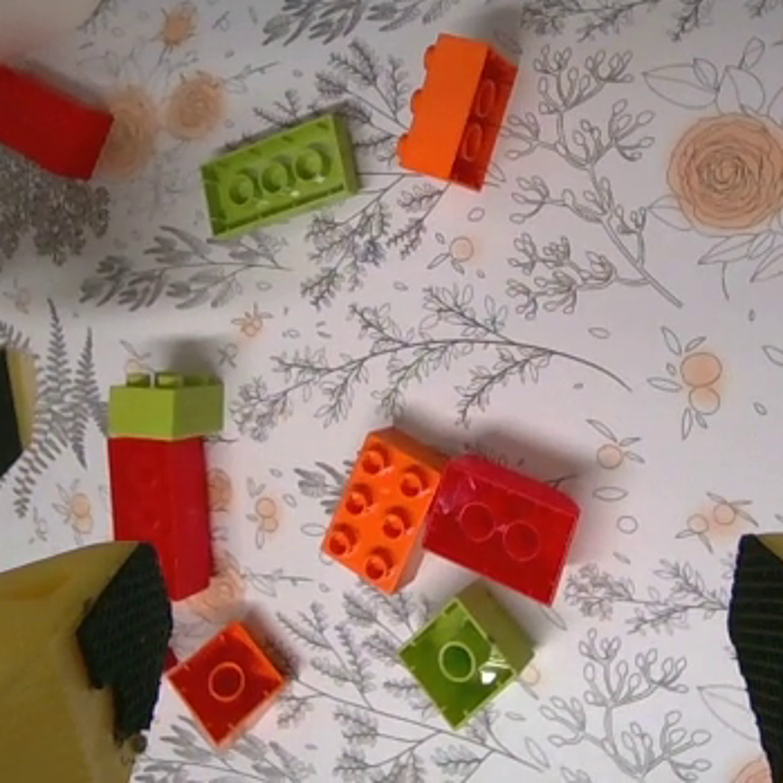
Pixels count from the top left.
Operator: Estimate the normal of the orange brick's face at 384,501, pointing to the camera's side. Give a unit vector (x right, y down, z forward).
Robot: x=-0.43, y=0.08, z=-0.90
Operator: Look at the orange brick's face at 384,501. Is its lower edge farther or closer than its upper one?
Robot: Farther.
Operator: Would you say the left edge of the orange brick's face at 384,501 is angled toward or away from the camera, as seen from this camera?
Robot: Away.
